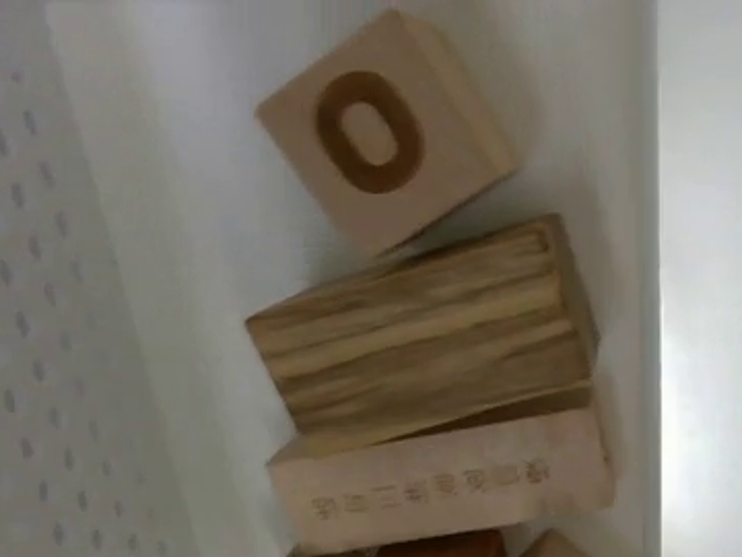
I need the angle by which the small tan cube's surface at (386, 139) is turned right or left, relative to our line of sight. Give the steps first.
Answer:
Normal (right, down, forward): [-0.30, 0.17, -0.94]
Result: 16 degrees left
